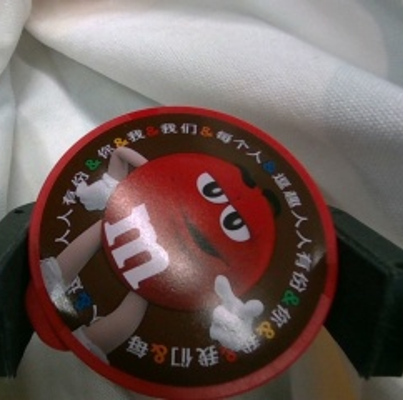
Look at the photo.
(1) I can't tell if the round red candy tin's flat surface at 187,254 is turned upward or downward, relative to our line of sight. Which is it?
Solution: Upward.
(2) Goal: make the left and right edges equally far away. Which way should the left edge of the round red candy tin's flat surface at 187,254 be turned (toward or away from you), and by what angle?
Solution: Turn it 6° away from me.
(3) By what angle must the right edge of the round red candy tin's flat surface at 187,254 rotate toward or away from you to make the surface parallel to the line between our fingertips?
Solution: Turn it 1° away from me.
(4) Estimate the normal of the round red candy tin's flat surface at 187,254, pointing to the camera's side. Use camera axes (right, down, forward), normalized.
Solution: (0.14, -0.37, -0.92)
